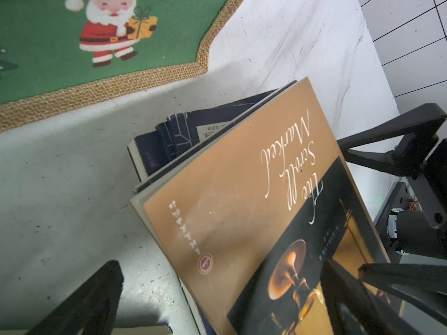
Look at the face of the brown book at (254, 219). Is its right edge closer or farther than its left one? Farther
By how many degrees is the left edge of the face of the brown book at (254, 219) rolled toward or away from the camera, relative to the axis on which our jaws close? 34 degrees toward
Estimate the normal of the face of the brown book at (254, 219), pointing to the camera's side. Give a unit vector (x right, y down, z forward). x=0.59, y=-0.08, z=-0.80
